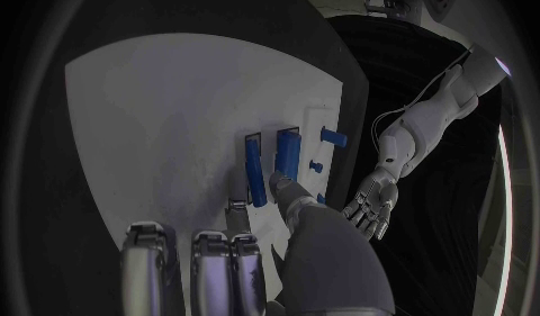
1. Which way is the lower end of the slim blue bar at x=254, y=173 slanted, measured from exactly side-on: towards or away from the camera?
away
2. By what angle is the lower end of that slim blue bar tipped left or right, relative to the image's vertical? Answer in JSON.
{"direction": "right", "degrees": 8}
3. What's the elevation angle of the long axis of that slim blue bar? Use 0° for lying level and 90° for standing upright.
12°
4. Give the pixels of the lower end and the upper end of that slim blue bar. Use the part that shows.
x=259, y=207 and x=249, y=139
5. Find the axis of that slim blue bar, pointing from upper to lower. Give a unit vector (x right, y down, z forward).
(0.15, 0.98, 0.15)
